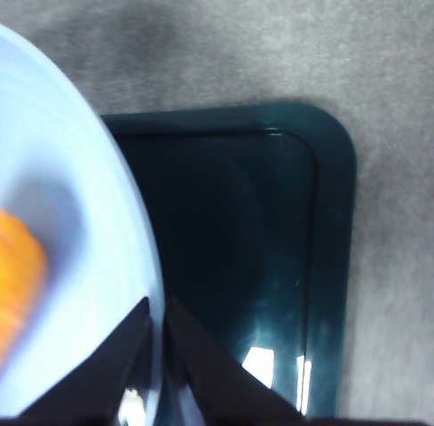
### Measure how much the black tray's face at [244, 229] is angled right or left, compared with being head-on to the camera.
left by 15 degrees

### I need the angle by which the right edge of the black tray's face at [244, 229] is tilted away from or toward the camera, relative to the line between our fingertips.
toward by 28 degrees

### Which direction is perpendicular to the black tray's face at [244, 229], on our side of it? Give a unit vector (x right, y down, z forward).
x=-0.32, y=-0.03, z=-0.95

